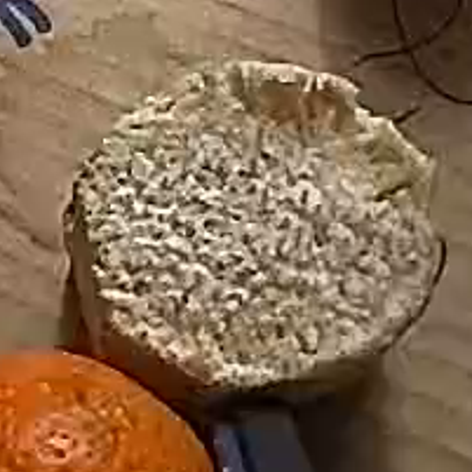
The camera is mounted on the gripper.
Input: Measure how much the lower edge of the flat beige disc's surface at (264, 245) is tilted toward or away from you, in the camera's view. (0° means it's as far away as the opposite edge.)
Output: 15° toward.
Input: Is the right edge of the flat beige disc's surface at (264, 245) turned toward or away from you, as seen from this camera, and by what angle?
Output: 6° away.
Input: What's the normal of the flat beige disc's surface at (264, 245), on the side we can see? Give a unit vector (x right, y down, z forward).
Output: x=0.08, y=-0.26, z=-0.96
